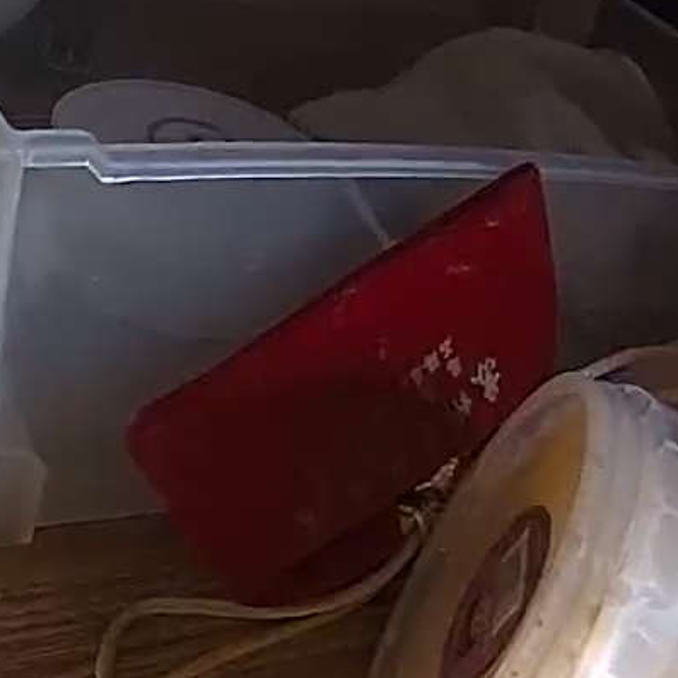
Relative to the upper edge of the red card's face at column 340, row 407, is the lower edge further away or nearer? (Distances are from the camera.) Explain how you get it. Normal (right, down, forward): x=0.47, y=0.36, z=-0.80
Result: Further away
